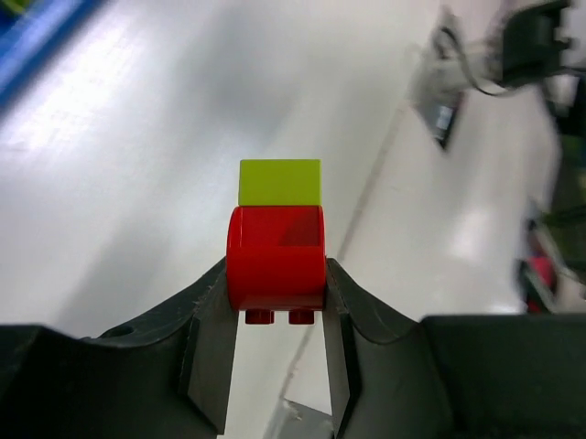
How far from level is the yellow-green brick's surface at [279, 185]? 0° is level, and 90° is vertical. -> 43°.
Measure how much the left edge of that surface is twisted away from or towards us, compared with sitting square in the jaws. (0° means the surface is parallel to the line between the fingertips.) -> Towards by 1°.
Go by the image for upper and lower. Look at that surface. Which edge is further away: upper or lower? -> Upper.
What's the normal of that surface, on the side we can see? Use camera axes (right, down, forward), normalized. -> (0.02, -0.35, -0.94)
